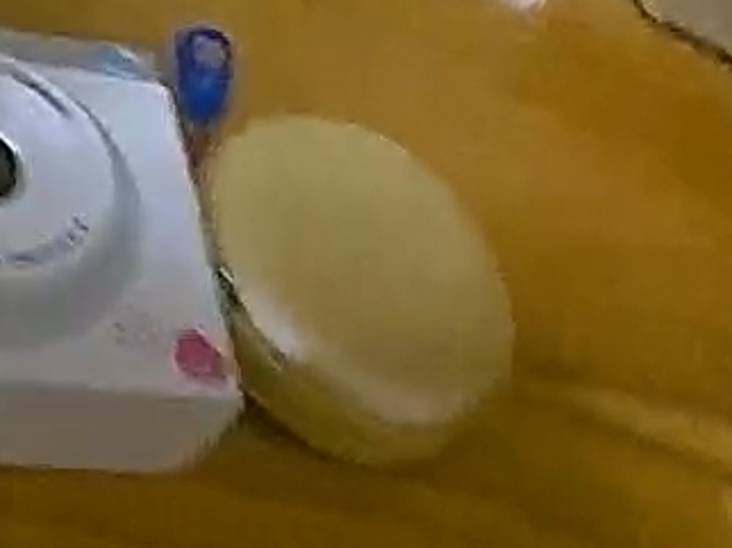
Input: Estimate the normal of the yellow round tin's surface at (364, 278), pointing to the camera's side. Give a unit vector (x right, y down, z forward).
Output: [0.49, -0.54, -0.68]
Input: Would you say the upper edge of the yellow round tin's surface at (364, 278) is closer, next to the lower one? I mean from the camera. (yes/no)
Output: no
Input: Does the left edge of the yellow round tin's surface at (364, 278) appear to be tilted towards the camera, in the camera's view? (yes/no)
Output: yes
